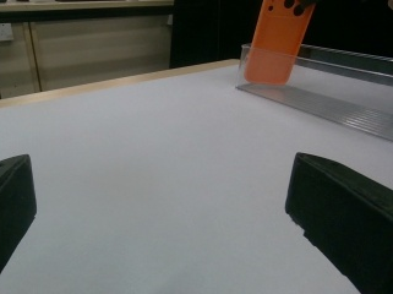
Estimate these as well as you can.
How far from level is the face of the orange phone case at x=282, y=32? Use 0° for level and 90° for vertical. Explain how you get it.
Normal (right, down, forward): [-0.23, 0.41, -0.88]
Up: [0.13, -0.84, -0.52]
Result: 85 deg
